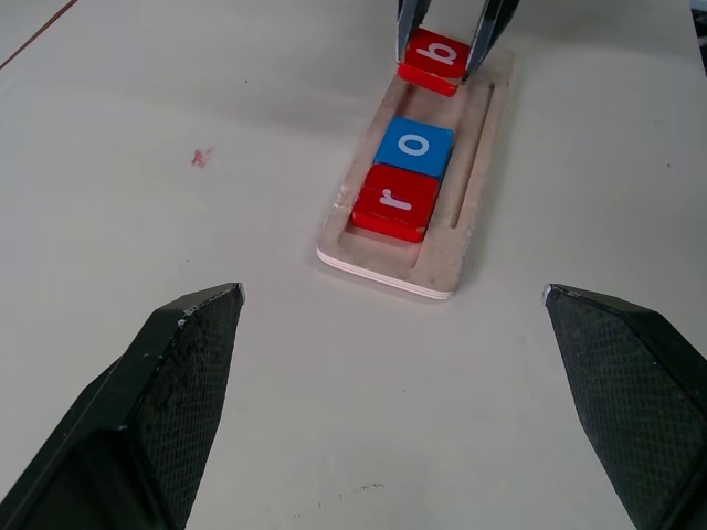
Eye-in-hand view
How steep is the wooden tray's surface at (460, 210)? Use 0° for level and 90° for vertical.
2°

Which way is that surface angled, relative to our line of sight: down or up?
Up

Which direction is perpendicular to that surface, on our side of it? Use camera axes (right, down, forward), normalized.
[0.03, -0.50, -0.86]

